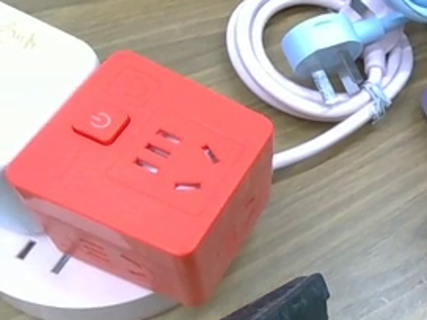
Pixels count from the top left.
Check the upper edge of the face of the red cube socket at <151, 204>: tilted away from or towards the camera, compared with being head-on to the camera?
Away.
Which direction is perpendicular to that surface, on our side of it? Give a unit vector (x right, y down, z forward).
[-0.04, -0.46, -0.89]
